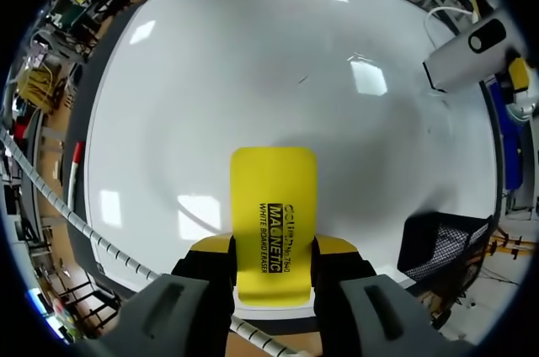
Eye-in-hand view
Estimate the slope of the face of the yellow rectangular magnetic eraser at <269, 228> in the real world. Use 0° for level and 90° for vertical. 1 deg
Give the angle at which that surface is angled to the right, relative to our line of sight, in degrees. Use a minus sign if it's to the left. -1
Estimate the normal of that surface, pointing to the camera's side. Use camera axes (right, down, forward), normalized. (-0.02, 0.01, -1.00)
